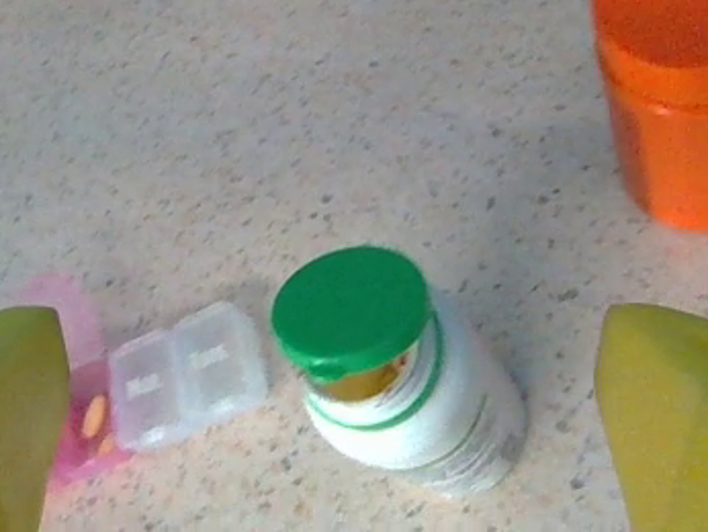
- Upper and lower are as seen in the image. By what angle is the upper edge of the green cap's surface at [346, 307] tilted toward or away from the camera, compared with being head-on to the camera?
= Away by 47 degrees.
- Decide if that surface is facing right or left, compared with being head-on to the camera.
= Left.
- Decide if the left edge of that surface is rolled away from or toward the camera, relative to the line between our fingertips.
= Away.
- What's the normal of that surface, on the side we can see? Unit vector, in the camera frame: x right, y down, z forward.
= [-0.26, -0.74, -0.62]
